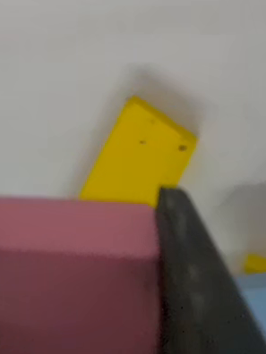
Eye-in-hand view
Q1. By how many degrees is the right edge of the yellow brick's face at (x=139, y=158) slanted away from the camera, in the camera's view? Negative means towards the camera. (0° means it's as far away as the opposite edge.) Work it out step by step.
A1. Normal (right, down, forward): [-0.20, 0.20, -0.96]
Result: -11

